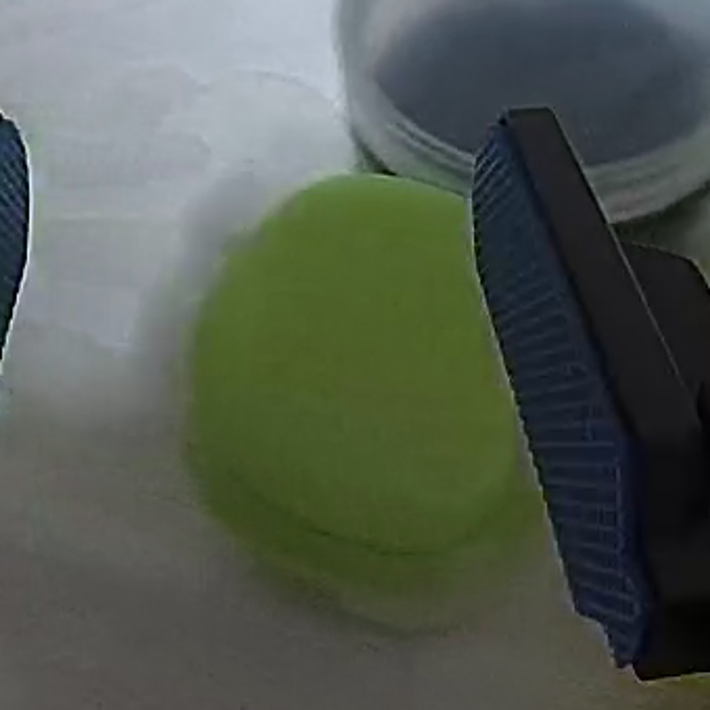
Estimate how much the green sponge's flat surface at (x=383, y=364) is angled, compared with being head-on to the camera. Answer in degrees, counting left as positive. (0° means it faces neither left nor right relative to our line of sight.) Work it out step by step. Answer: Normal (right, down, forward): (-0.05, -0.41, -0.91)
Result: 2
